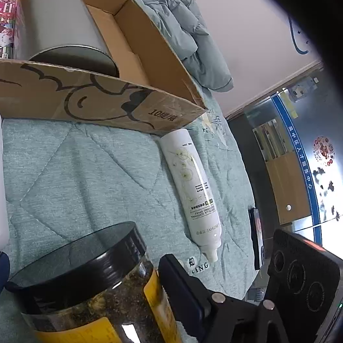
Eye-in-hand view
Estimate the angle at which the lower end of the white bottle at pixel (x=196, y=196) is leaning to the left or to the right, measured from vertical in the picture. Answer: Right by 18°
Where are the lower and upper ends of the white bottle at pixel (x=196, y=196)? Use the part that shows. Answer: (x=214, y=262) and (x=170, y=132)
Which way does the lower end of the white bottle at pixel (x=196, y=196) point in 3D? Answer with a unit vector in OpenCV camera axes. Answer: x=0.36, y=0.93, z=-0.10
